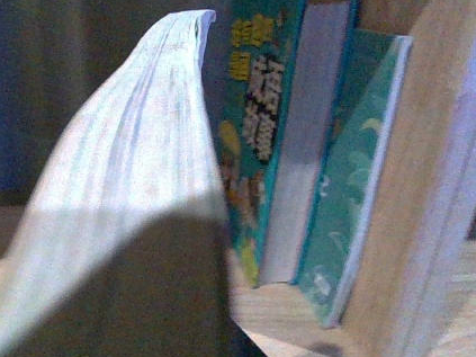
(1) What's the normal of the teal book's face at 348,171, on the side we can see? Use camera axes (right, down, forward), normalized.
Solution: x=-0.95, y=0.04, z=-0.31
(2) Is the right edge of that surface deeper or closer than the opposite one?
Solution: closer
